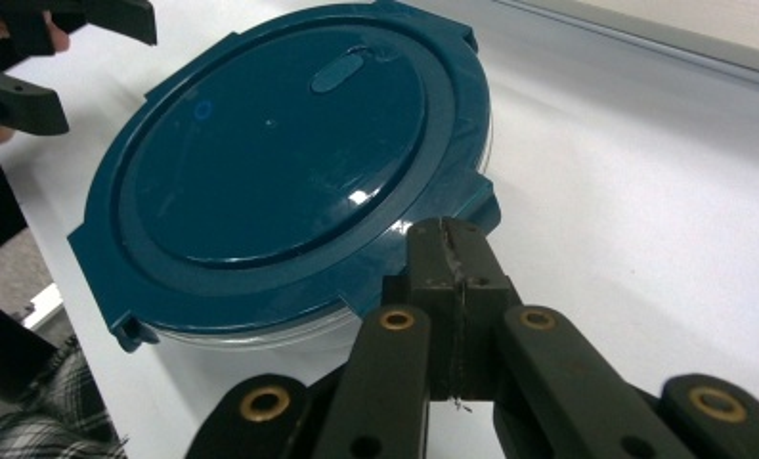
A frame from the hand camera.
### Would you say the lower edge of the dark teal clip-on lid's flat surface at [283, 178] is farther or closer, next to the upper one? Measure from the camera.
closer

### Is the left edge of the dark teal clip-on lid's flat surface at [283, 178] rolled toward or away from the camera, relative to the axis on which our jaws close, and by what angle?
13° away

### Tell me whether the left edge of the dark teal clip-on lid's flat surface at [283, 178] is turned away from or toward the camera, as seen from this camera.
away

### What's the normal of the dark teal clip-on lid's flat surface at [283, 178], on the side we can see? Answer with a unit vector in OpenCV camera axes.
[-0.26, -0.49, -0.83]

